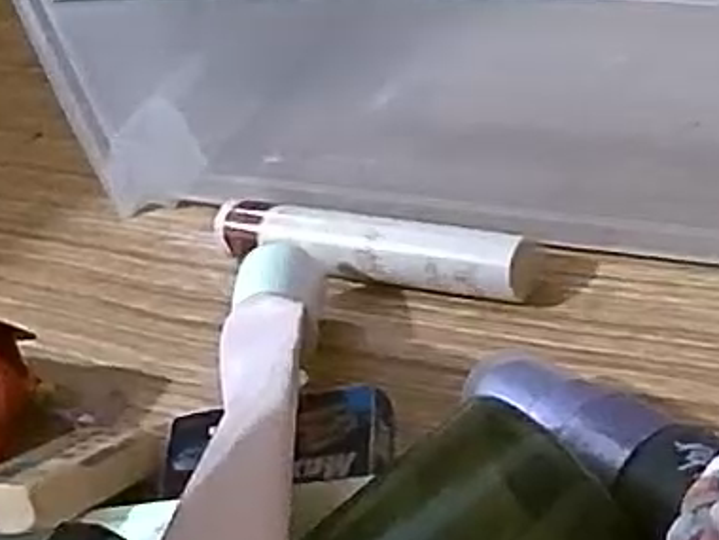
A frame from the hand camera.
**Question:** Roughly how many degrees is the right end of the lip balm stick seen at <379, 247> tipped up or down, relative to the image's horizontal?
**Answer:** down by 12°

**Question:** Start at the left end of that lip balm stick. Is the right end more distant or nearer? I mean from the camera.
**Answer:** nearer

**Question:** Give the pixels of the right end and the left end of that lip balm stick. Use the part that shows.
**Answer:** <540, 280> and <218, 213>

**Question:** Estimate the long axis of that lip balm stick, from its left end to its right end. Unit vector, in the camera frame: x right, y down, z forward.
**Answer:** x=0.84, y=0.18, z=-0.51

